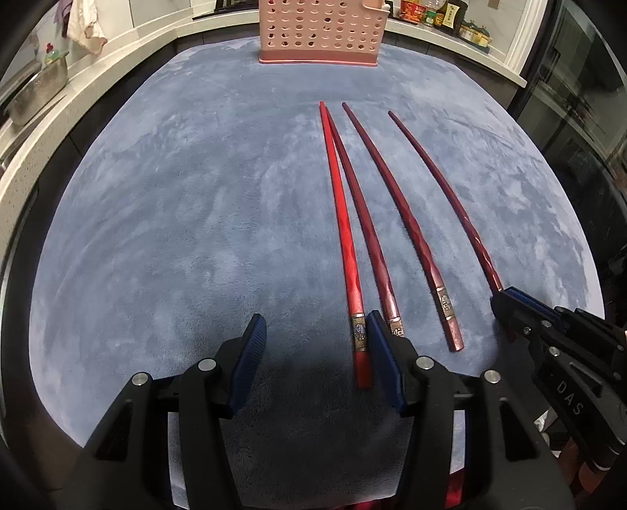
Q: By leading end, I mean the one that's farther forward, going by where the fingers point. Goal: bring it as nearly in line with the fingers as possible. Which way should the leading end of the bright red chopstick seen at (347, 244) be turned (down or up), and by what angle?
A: Turn it 49 degrees down
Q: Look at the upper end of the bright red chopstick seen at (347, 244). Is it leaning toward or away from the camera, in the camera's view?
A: Away from the camera
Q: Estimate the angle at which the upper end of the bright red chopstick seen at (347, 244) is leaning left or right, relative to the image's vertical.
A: 9 degrees left
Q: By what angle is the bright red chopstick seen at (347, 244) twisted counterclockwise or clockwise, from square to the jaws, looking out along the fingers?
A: 6 degrees counterclockwise
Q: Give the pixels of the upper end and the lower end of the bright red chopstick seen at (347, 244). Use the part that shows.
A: (320, 101) and (364, 388)
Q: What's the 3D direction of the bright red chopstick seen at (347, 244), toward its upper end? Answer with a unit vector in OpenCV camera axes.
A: (-0.07, -0.90, 0.44)
